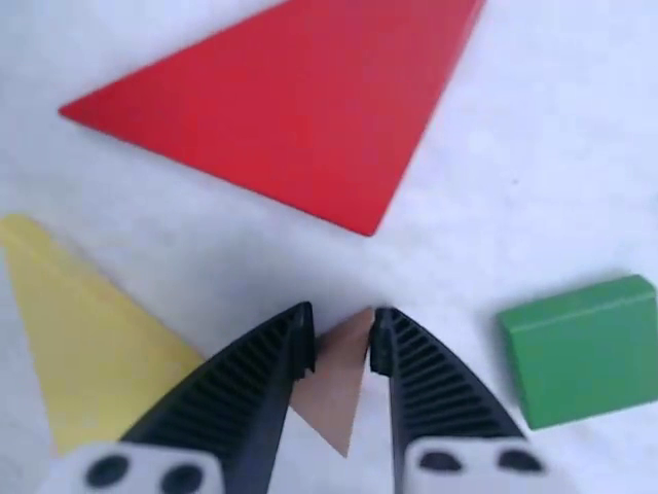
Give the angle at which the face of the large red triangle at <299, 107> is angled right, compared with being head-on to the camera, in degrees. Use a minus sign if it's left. -9
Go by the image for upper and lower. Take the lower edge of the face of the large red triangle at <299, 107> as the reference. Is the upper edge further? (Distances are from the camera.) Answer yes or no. no
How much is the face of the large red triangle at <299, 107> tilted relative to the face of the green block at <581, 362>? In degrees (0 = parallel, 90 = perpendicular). 0 deg
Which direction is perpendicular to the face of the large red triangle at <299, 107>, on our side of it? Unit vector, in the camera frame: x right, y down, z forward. [-0.09, 0.48, -0.87]
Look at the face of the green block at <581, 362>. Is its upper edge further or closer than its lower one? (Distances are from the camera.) closer
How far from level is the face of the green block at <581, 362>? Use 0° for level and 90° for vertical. 2 deg
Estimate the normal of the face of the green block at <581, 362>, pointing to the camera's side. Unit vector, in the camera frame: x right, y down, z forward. [-0.09, 0.48, -0.87]
